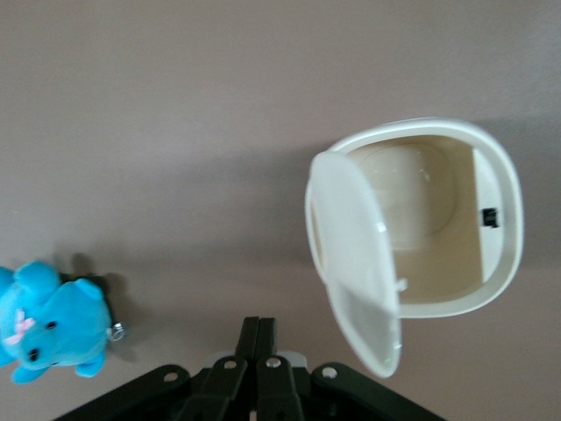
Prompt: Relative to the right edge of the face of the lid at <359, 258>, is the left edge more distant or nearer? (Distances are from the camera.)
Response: more distant

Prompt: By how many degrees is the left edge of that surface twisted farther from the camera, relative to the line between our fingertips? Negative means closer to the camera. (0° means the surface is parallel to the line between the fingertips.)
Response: 73

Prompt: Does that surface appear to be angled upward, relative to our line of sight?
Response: no

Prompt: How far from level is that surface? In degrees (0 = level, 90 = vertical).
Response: 55 degrees

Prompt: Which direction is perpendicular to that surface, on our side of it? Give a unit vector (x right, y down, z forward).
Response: x=-0.96, y=0.08, z=-0.27

